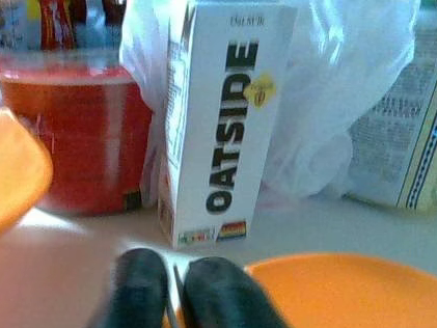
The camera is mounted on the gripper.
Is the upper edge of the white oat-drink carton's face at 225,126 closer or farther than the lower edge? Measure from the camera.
closer

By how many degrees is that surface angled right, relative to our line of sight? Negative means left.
22

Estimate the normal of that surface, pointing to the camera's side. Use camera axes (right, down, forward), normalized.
(0.34, 0.41, -0.85)

